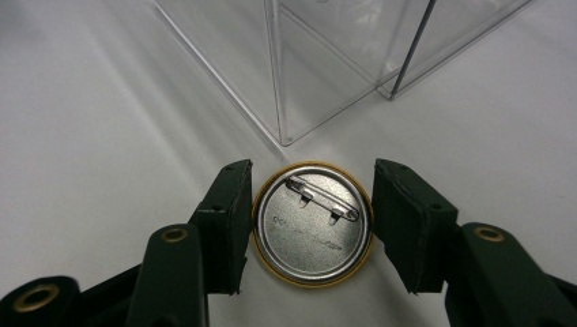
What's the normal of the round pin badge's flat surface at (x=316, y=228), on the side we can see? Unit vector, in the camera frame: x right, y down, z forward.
x=-0.06, y=-0.38, z=-0.92
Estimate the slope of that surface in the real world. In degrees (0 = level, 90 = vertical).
6°
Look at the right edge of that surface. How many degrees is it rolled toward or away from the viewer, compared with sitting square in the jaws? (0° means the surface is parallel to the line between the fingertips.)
toward the viewer by 4°
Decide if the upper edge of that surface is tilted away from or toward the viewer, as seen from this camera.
away from the viewer
